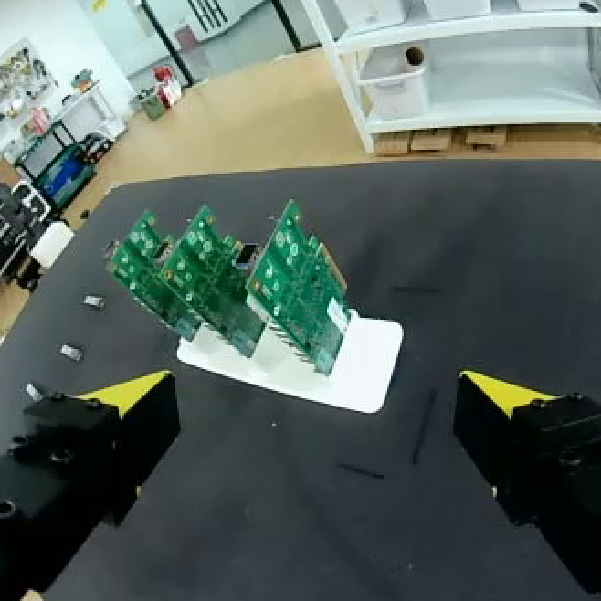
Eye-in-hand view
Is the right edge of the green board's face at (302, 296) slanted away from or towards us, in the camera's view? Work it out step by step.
Normal (right, down, forward): [0.83, 0.13, -0.55]
Result: away from us
